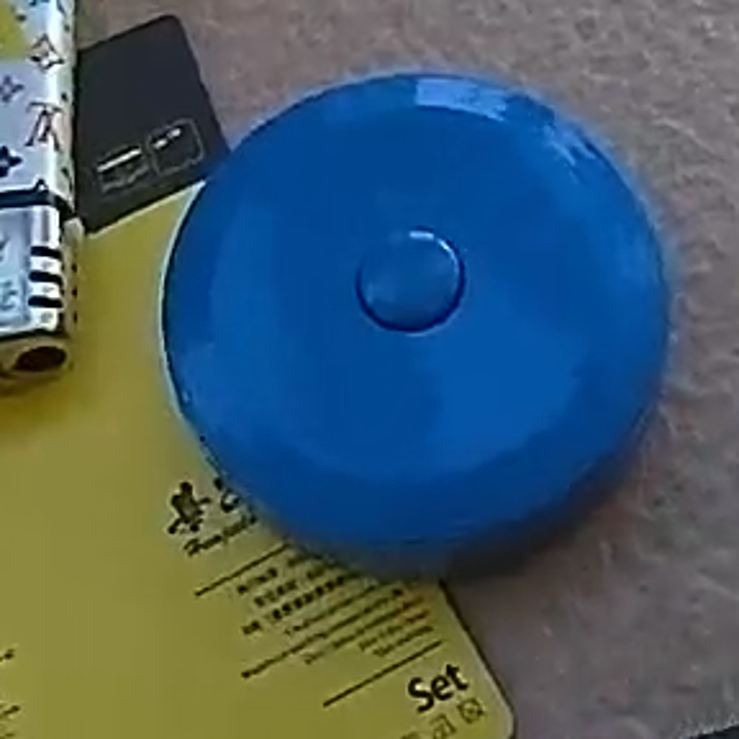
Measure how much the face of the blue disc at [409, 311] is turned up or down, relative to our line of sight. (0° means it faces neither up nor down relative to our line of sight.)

26 degrees up

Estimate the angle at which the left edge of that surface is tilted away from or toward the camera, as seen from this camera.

5 degrees away

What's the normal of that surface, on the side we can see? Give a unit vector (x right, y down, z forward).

[-0.10, -0.40, -0.91]

